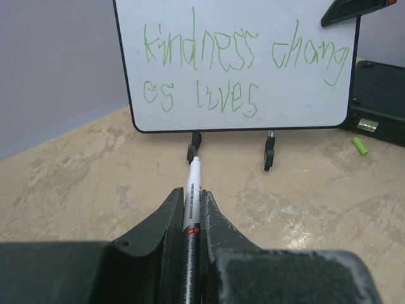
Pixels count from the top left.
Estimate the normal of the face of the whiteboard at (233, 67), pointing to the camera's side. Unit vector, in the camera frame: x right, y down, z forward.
(-0.19, 0.32, -0.93)
